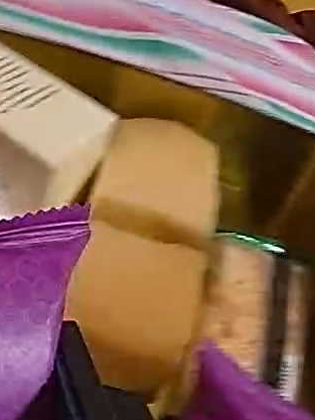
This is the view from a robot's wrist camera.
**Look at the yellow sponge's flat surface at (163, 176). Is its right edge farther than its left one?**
Yes.

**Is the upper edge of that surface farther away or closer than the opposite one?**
Farther away.

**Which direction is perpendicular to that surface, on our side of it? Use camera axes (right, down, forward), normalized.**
(0.29, -0.64, -0.71)

